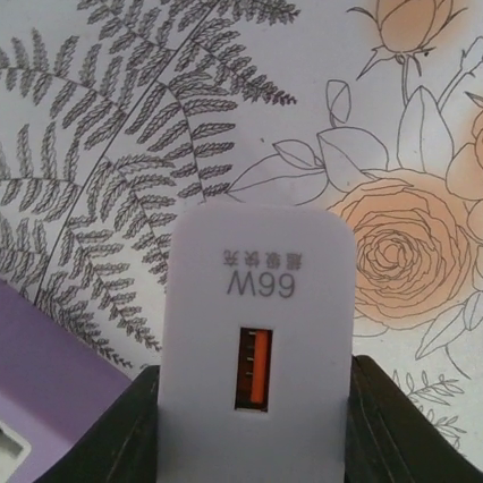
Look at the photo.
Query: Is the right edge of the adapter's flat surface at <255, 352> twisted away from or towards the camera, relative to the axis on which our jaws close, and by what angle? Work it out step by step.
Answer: Normal (right, down, forward): x=-0.03, y=-0.02, z=-1.00
Line between the fingertips: x=1.00, y=-0.01, z=-0.05
Result: away by 1°
